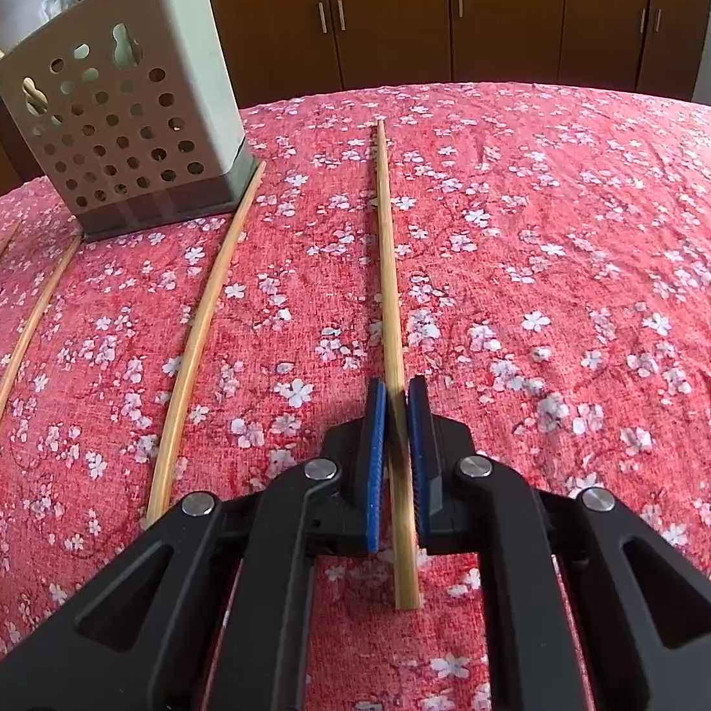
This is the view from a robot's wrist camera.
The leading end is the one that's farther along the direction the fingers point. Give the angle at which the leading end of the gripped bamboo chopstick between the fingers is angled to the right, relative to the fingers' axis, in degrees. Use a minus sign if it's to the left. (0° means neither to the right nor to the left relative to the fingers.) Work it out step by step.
Ends: upper 380,119; lower 409,609
Axis, lower to upper (right, down, forward): (0.01, -0.85, 0.52)
Fingers: (0.10, -0.40, 0.91)
Result: -4

